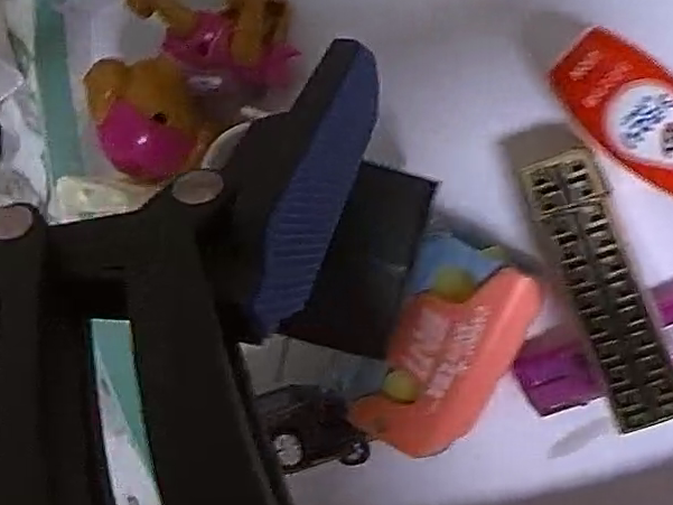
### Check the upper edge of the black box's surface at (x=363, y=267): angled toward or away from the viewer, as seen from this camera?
toward

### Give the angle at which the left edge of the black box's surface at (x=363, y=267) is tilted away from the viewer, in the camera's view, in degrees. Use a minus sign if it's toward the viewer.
-7

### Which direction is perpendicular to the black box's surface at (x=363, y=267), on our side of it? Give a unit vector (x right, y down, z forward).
[0.08, 0.15, -0.99]

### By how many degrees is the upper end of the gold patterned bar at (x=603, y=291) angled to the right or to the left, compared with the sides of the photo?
left by 21 deg

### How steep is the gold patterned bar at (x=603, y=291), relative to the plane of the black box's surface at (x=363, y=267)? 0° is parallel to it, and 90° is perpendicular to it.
18 deg

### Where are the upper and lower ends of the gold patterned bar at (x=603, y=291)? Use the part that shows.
(x=552, y=152) and (x=657, y=426)

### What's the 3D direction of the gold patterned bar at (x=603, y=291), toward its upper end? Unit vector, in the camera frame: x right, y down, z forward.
[-0.20, -0.97, 0.16]

